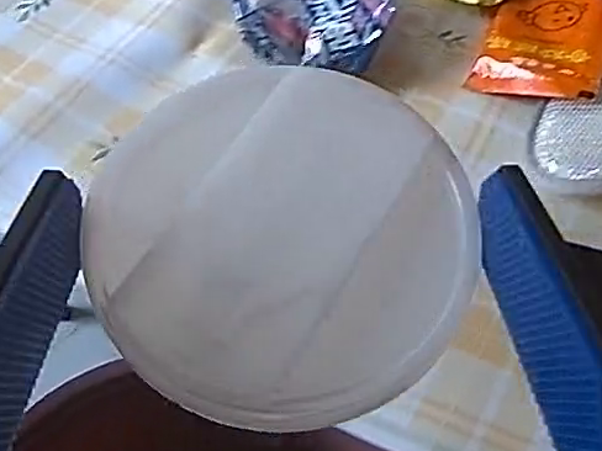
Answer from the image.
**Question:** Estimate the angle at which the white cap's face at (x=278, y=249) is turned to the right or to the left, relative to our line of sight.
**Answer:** right by 1°

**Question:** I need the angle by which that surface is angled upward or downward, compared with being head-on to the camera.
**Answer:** up by 19°

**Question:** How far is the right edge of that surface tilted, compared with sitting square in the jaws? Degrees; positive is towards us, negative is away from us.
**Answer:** -1

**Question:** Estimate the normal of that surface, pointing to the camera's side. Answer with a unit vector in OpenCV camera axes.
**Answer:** (0.04, -0.36, -0.93)

